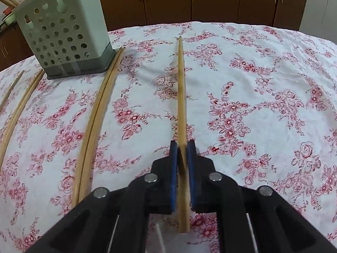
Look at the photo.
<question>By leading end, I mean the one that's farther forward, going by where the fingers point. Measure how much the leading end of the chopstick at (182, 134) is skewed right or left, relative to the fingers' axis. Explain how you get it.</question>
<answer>Ends: upper (180, 35); lower (184, 232)
Axis, lower to upper (right, down, forward): [0.03, -0.83, 0.55]
Fingers: [0.07, -0.37, 0.93]
Result: 1 deg left.</answer>
